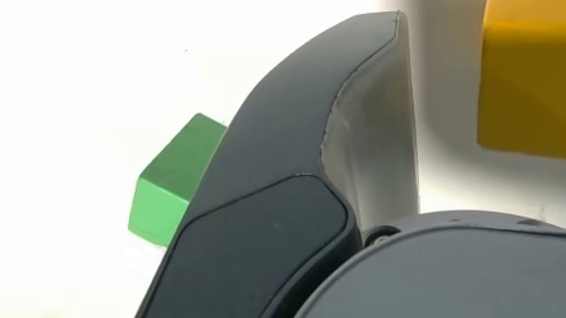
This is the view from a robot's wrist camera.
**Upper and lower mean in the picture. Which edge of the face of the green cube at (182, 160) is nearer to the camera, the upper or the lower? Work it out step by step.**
Normal (right, down, forward): (0.20, -0.62, -0.76)
Result: the lower edge

